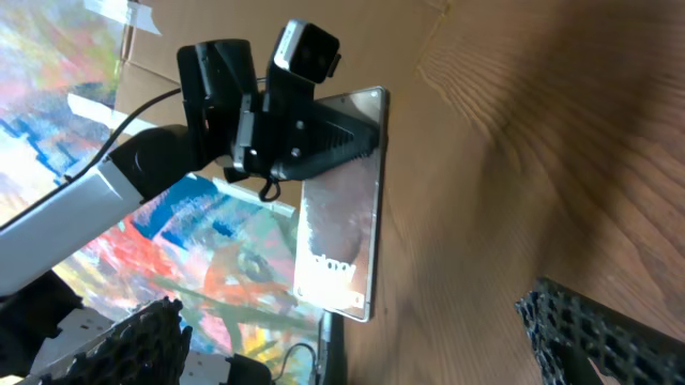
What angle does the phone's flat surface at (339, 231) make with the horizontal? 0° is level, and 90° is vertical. 38 deg
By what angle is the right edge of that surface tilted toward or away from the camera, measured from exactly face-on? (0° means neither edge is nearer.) 43 deg toward
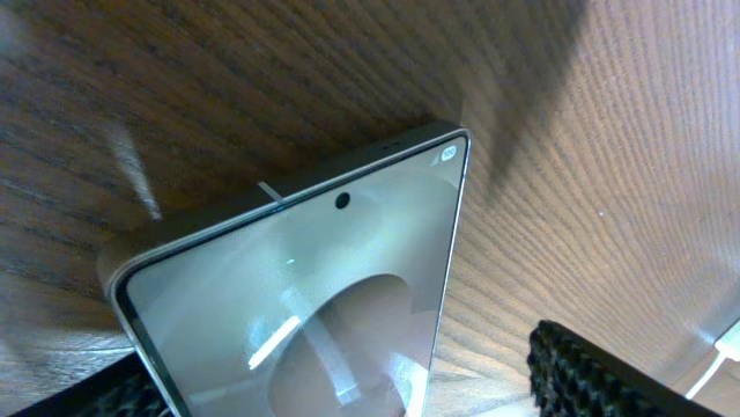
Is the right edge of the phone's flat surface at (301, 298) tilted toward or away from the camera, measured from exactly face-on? Away
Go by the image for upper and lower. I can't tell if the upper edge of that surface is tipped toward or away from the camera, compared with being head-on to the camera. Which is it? Toward
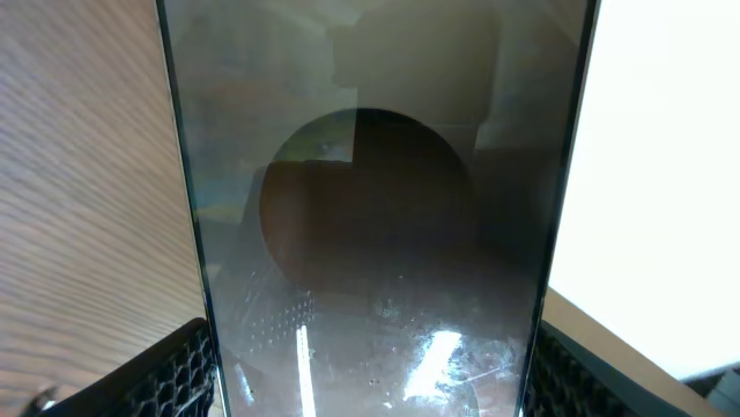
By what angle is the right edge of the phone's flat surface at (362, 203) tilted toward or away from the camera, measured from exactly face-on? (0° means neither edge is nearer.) 2 deg toward
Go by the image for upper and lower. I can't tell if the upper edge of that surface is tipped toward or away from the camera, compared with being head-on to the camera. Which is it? Toward
